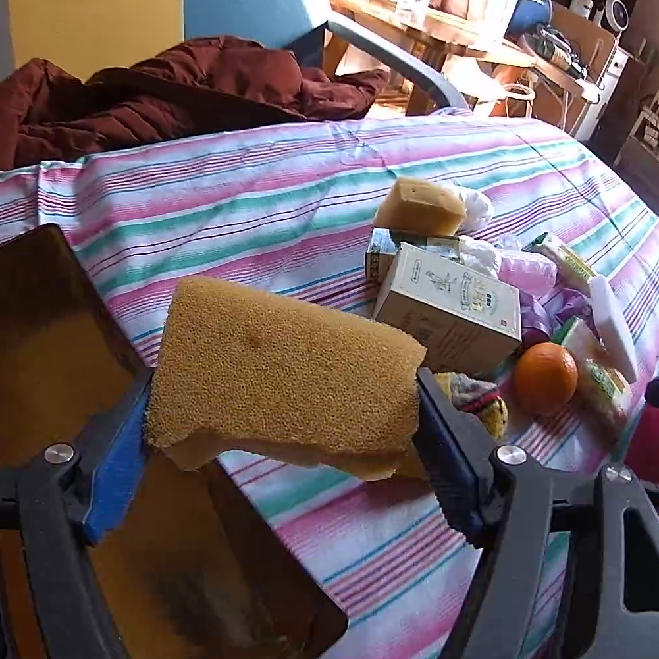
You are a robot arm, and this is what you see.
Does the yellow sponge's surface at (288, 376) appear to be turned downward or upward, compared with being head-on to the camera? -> Up
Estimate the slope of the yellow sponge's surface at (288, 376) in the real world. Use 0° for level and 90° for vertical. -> 11 deg
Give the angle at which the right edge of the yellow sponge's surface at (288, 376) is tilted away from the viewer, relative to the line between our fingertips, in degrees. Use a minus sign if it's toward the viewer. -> 1
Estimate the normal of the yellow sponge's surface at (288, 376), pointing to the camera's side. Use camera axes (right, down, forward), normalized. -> [0.13, -0.40, -0.91]
